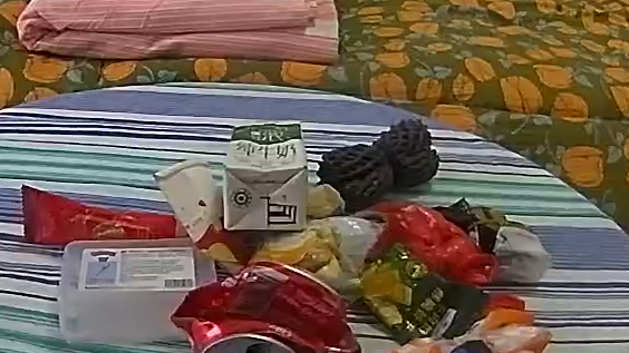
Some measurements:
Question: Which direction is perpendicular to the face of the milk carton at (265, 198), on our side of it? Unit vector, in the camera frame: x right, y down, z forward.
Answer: (0.08, 0.27, -0.96)

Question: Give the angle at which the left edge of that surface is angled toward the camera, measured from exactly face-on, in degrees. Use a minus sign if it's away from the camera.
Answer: 0

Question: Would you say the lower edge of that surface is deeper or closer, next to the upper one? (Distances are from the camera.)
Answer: deeper

